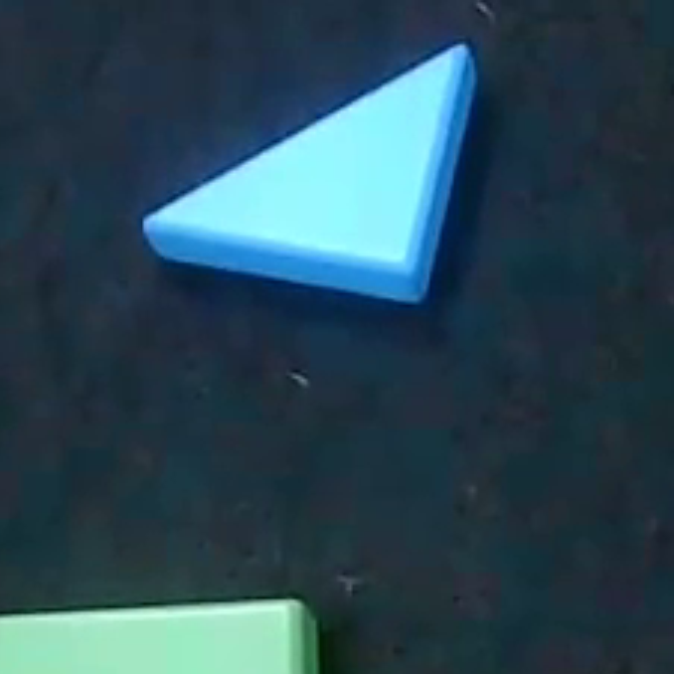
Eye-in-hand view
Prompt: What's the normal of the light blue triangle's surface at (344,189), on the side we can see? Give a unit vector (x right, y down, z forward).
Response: x=-0.21, y=-0.51, z=-0.84

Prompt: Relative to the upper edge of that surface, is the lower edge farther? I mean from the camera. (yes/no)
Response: no

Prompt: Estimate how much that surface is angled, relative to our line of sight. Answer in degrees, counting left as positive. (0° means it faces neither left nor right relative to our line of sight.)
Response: 14

